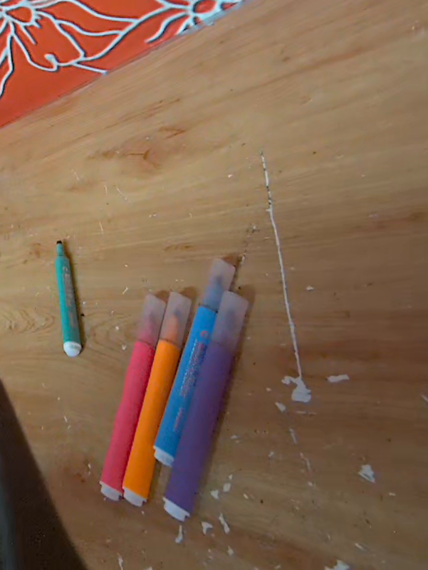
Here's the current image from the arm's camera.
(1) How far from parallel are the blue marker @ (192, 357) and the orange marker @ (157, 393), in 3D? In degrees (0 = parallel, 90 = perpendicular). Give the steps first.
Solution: Ends: lower (160, 461); upper (223, 260)
Axis, upper to lower (right, down, forward): (-0.32, 0.89, -0.32)
Other ends: upper (182, 295); lower (130, 502)
Other axis, lower to upper: (0.25, -0.90, 0.37)
Result: 5 deg
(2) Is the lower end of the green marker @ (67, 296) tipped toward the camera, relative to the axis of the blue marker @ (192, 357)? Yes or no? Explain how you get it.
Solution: Ends: lower (75, 356); upper (60, 240)
Axis, upper to lower (right, down, forward): (0.27, 0.76, -0.60)
Other ends: lower (160, 461); upper (223, 260)
Other axis, upper to lower: (-0.32, 0.89, -0.32)
Result: yes
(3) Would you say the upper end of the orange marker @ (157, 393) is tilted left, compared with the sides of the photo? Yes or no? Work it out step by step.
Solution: Ends: upper (182, 295); lower (130, 502)
Result: no
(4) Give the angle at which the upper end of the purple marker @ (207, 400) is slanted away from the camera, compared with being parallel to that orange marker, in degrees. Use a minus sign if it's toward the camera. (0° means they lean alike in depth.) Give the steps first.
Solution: Ends: upper (235, 293); lower (175, 518)
Axis, lower to upper (right, down, forward): (0.30, -0.90, 0.31)
Other ends: upper (182, 295); lower (130, 502)
Other axis, lower to upper: (0.25, -0.90, 0.37)
Result: -3
